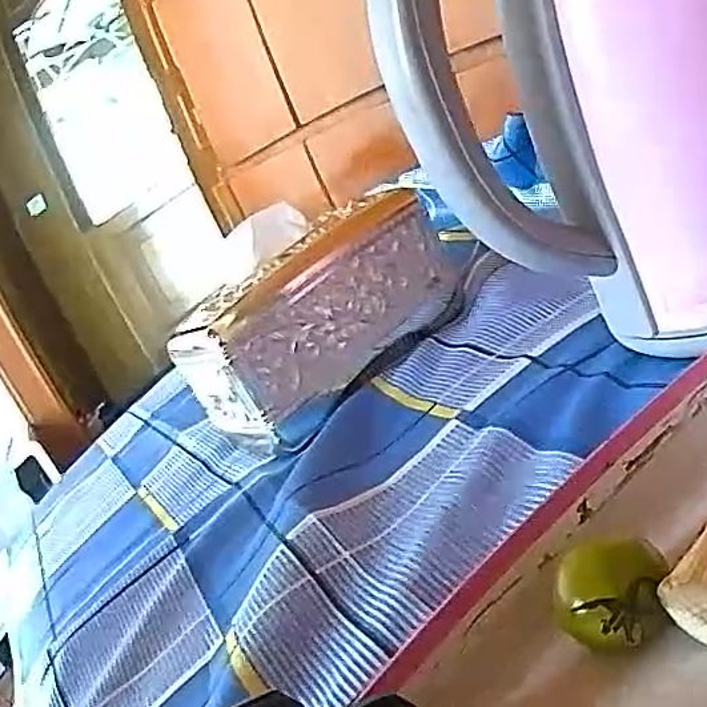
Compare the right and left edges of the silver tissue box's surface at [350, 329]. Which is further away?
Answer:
right
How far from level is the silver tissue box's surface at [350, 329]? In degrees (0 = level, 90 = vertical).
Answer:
90°
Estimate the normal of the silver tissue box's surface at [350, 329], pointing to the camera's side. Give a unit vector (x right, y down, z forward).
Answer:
[0.46, 0.01, -0.89]
